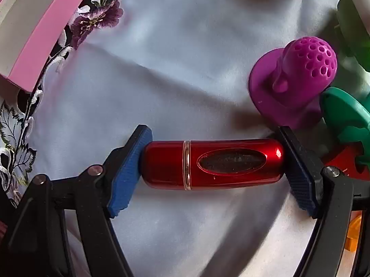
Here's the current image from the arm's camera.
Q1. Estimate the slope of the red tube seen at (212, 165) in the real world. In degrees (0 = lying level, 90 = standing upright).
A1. 1 degree

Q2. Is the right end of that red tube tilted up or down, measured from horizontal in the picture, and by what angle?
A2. 4 degrees up

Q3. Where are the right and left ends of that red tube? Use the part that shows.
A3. (284, 157) and (140, 166)

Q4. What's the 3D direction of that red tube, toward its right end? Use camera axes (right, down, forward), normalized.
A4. x=0.99, y=-0.05, z=-0.13

